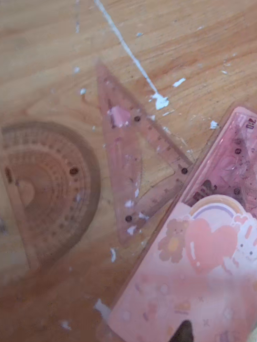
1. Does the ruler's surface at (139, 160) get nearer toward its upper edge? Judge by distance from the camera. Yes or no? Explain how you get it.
Normal (right, down, forward): (-0.34, -0.33, -0.88)
Result: No
